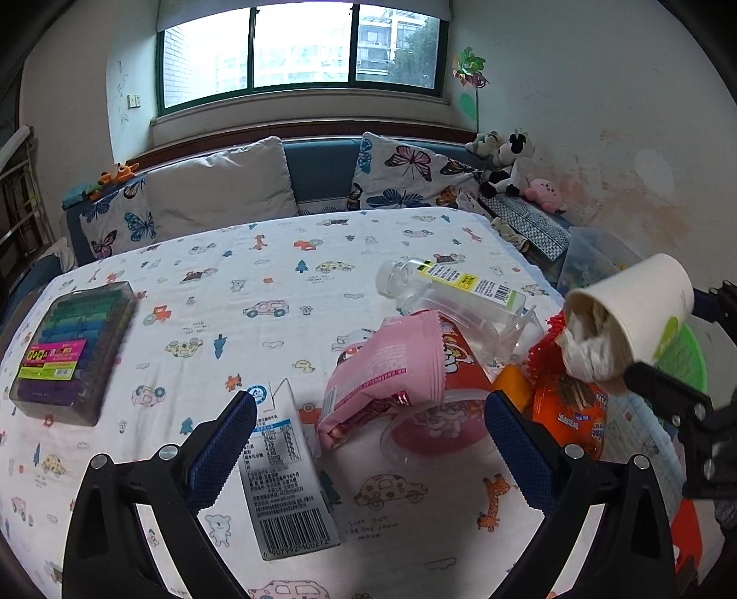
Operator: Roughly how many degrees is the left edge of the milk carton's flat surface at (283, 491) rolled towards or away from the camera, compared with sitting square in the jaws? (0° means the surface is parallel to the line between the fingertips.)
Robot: Towards the camera by 2 degrees.
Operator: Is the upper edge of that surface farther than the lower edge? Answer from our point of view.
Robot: Yes.
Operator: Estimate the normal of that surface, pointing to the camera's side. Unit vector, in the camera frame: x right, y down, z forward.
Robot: x=0.05, y=-0.77, z=-0.63
